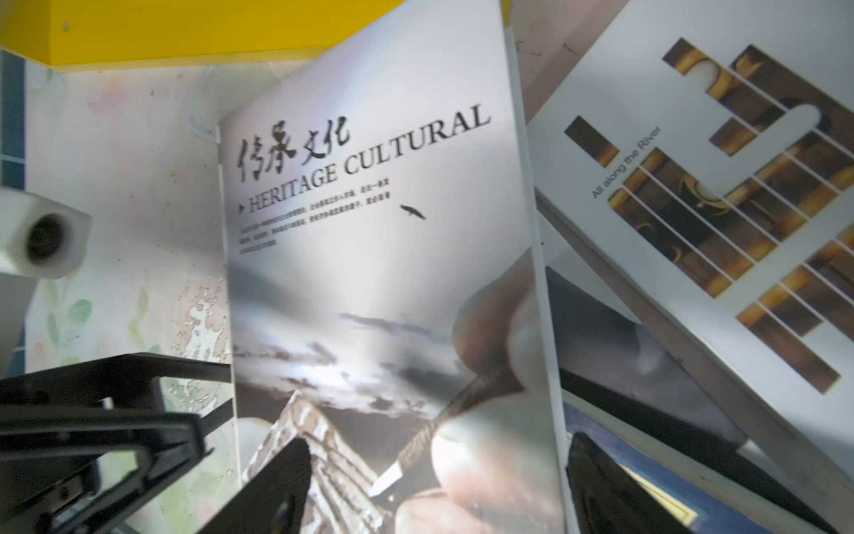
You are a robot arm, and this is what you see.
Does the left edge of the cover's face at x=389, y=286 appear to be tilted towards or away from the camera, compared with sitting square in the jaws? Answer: Away.
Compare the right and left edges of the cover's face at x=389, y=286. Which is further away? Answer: Left.
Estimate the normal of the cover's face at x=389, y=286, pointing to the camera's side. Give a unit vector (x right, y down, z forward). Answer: (-0.45, -0.02, -0.89)
